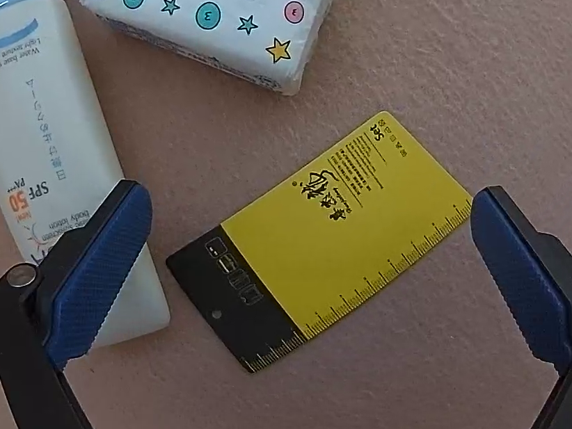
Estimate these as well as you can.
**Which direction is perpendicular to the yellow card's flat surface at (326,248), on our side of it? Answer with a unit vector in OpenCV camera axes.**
x=0.03, y=0.07, z=-1.00

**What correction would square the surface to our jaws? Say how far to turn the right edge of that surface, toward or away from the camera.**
Turn it 4° toward the camera

